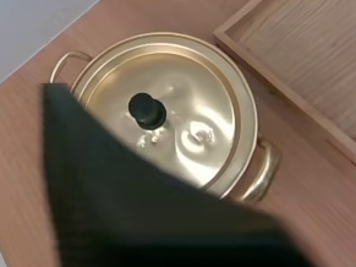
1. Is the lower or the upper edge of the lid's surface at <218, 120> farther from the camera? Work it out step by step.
Normal (right, down, forward): x=-0.22, y=-0.34, z=-0.91
Result: upper
